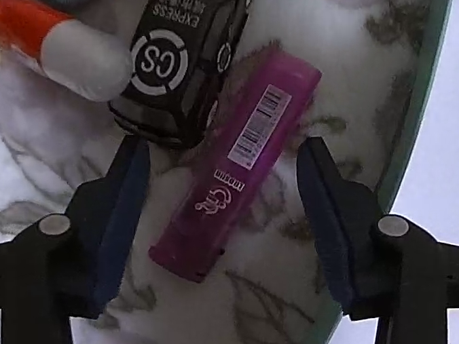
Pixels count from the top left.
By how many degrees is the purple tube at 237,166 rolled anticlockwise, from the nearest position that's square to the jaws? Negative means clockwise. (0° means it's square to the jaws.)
-32
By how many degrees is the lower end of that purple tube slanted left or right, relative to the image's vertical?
Left by 29 deg
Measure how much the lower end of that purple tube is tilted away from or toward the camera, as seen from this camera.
Away by 4 deg
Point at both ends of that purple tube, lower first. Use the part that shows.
174,273 and 295,56
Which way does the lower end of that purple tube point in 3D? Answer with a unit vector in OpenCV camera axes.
(-0.48, 0.87, 0.08)
